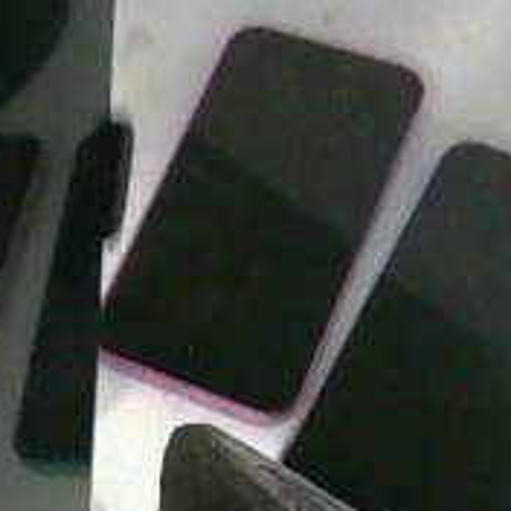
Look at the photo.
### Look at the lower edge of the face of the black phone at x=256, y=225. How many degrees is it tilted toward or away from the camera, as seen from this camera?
30° toward.

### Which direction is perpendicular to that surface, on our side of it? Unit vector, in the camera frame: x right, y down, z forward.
x=0.11, y=-0.48, z=-0.87

